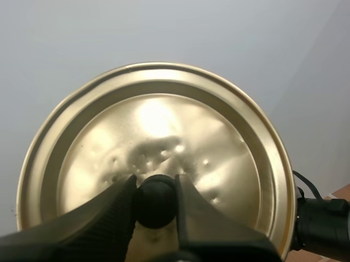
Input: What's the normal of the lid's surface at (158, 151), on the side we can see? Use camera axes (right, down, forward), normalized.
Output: (0.00, -0.12, -0.99)
